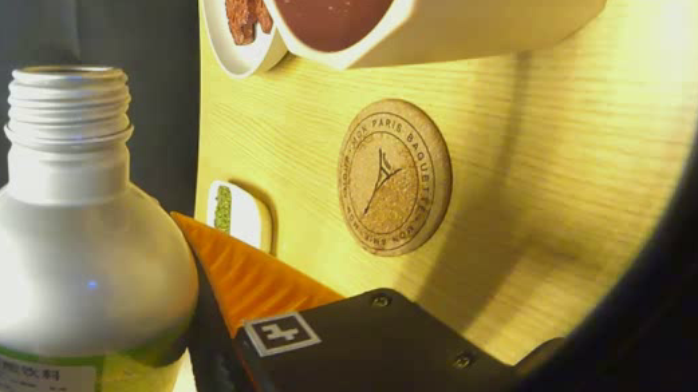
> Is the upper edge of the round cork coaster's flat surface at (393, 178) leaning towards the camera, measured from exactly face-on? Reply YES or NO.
YES
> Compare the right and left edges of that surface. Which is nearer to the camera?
Right.
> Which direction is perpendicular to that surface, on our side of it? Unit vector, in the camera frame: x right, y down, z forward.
(-0.81, 0.10, -0.57)
